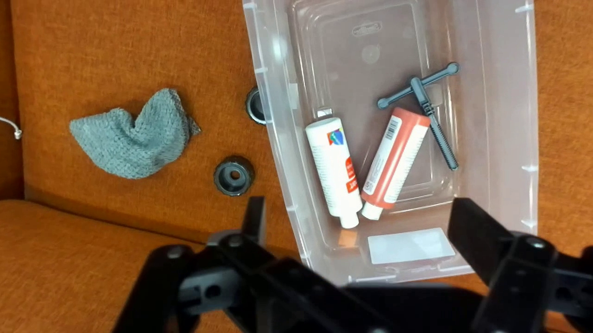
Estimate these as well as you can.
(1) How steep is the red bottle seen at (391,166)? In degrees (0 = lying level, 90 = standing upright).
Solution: 13°
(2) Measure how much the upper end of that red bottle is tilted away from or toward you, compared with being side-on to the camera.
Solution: Toward by 28°
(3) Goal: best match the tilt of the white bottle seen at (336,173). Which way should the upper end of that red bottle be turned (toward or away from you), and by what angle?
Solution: Turn it toward me by 3°
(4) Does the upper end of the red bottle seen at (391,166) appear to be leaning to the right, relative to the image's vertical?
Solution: Yes
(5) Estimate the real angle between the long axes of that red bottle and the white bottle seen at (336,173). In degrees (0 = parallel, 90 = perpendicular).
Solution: 26°
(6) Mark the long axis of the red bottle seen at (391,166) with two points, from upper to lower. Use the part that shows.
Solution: (413,112) and (370,219)
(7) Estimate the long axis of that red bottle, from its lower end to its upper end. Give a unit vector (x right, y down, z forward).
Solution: x=0.19, y=-0.83, z=-0.52
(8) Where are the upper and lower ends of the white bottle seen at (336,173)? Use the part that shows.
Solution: (324,119) and (349,229)
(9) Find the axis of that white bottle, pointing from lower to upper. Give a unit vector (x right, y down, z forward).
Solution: x=-0.25, y=-0.86, z=-0.45
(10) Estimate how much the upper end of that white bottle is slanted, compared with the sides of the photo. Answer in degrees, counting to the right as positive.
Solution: -13
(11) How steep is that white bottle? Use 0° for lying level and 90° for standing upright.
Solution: 10°
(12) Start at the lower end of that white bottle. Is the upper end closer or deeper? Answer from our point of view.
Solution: Closer
